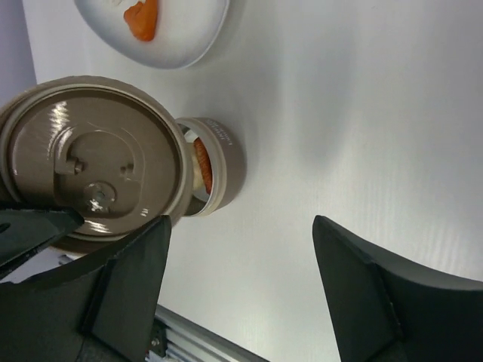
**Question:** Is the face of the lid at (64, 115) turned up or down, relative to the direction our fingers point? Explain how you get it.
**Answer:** Normal (right, down, forward): x=0.15, y=0.28, z=-0.95
Fingers: x=0.00, y=-0.76, z=0.65
Result: Up.

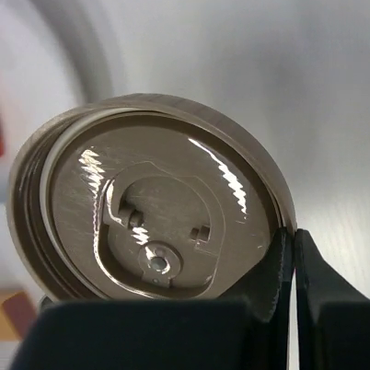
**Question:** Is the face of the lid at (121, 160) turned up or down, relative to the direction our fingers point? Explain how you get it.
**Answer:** Normal (right, down, forward): x=-0.36, y=0.38, z=-0.85
Fingers: x=0.19, y=-0.75, z=0.63
Result: Up.

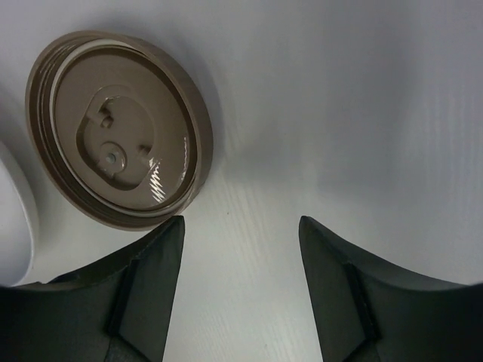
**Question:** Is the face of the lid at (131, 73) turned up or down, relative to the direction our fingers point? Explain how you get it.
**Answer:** Normal (right, down, forward): x=-0.27, y=0.35, z=-0.90
Fingers: x=0.00, y=-0.76, z=0.65
Result: Up.

